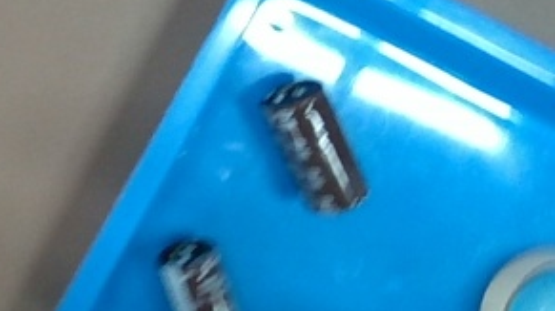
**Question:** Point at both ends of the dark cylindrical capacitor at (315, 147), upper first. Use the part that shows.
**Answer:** (283, 86) and (347, 210)

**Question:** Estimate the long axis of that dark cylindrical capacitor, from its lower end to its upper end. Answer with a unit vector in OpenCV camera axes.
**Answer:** [-0.40, -0.82, -0.40]

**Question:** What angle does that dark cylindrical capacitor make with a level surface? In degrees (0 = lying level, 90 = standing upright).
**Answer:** 0 deg

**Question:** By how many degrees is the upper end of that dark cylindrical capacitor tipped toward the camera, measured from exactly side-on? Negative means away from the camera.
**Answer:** 24

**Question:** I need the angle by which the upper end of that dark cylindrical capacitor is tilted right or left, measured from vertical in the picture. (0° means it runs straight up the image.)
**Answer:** 27 deg left

